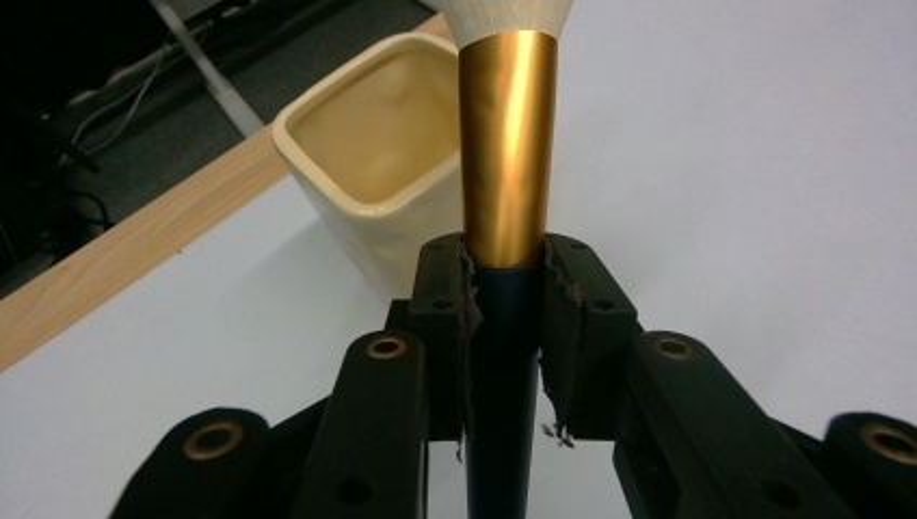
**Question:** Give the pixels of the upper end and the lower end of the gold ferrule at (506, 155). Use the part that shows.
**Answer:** (511, 31) and (502, 267)

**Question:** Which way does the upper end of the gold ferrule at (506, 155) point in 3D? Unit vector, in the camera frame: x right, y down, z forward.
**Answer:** [0.02, -0.97, -0.24]

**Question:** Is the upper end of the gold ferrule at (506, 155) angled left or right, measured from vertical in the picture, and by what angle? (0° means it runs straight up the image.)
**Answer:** right by 2°

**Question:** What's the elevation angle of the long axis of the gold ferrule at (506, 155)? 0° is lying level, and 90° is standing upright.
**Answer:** 45°

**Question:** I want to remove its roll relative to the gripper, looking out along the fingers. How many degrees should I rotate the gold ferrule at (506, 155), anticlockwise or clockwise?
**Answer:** turn it anticlockwise by 1°

